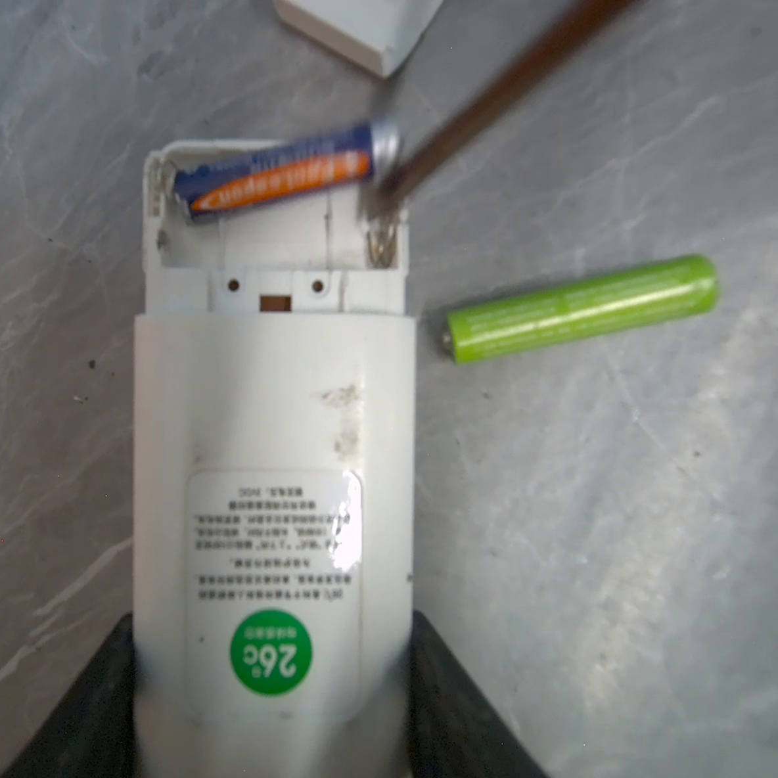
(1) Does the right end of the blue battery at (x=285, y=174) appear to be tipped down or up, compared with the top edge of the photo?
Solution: Up.
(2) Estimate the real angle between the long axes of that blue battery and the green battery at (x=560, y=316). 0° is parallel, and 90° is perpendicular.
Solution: 8°.
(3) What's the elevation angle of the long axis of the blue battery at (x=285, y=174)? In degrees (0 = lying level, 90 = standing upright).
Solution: 8°.
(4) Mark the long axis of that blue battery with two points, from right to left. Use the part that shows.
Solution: (x=399, y=147) and (x=176, y=200)
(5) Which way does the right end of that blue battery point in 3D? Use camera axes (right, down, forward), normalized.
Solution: x=0.98, y=-0.16, z=0.11
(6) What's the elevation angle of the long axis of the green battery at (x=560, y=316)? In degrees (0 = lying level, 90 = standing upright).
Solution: 0°.
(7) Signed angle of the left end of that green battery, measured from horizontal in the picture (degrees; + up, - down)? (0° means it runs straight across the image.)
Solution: -13
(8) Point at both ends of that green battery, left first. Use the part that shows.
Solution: (x=443, y=343) and (x=717, y=280)
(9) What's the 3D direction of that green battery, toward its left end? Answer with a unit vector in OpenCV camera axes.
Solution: x=-0.98, y=0.20, z=0.03
